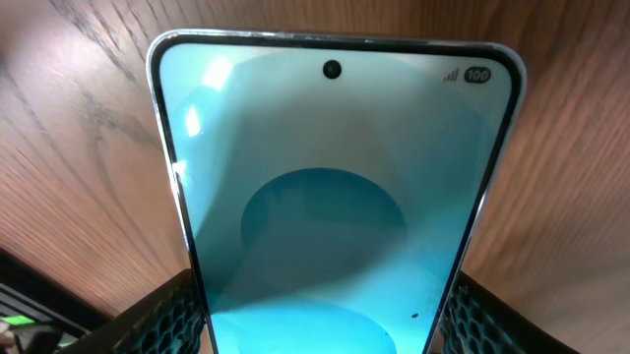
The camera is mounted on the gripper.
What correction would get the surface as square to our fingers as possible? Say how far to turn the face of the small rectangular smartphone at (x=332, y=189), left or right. Turn it 4° right.
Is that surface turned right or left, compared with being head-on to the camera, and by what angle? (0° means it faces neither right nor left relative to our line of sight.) 2° left.
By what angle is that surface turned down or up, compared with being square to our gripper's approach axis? 2° down.
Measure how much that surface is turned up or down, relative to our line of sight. 30° down.
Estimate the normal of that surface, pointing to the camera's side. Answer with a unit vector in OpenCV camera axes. x=-0.07, y=0.47, z=-0.88
